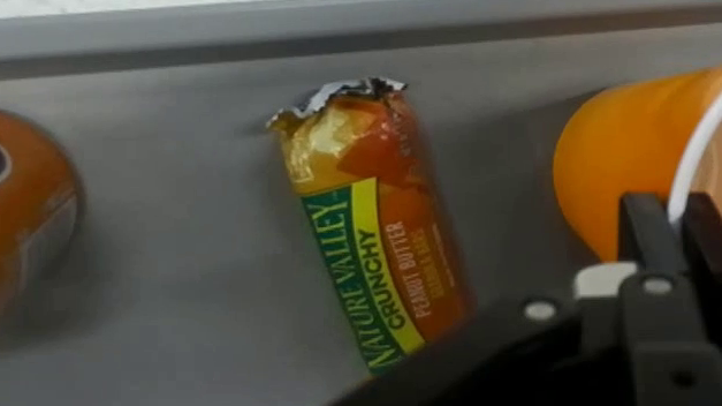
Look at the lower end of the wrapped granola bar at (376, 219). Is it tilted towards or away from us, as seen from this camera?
Away
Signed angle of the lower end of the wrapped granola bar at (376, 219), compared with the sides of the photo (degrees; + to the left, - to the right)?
-20
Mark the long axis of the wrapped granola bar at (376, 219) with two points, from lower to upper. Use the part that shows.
(424, 353) and (327, 84)
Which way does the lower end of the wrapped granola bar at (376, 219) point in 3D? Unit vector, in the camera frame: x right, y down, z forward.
(0.33, 0.92, 0.19)
